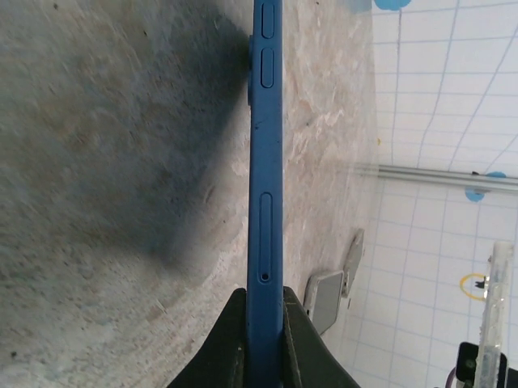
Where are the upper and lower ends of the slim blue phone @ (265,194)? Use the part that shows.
(264,0) and (265,387)

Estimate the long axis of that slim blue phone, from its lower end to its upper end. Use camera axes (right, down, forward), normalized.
(0.00, -0.97, 0.22)

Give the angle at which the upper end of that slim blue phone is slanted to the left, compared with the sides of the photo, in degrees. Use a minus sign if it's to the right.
0

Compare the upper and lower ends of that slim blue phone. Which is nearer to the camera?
Lower.

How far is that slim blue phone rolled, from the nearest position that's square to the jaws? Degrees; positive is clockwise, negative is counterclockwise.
1

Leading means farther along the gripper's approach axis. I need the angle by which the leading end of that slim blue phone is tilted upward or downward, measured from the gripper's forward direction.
Up by 50 degrees.

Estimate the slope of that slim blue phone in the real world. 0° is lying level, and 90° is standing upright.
13 degrees.

